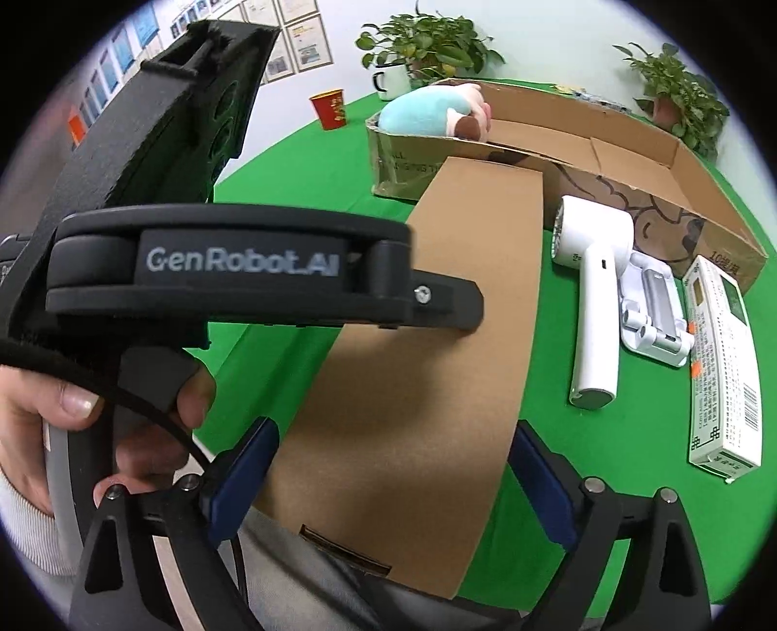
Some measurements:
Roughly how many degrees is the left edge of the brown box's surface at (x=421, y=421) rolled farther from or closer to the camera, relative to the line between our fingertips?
Farther by 6°
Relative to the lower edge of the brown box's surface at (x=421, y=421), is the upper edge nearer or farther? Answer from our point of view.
Farther
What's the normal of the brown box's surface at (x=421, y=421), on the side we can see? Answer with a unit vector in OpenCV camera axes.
[-0.11, -0.59, -0.80]
